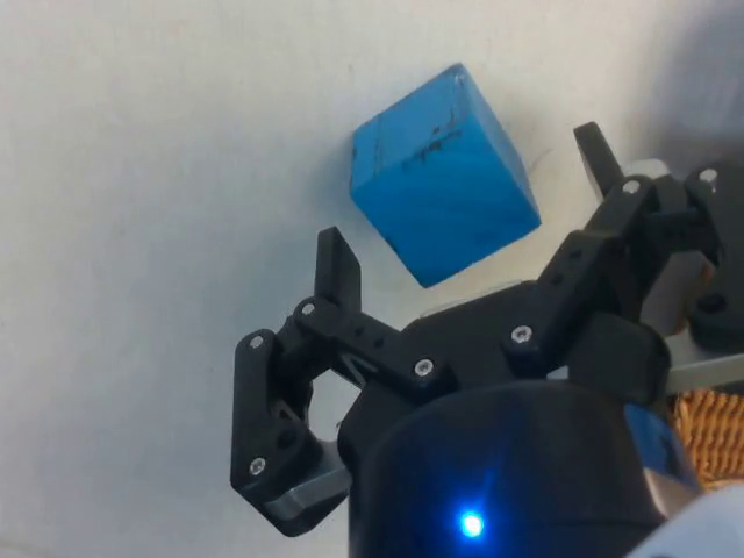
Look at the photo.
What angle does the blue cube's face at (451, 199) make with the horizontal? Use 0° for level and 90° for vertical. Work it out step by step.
Normal (right, down, forward): [-0.06, 0.60, -0.80]
Up: [-0.03, 0.58, -0.81]
Result: 2°
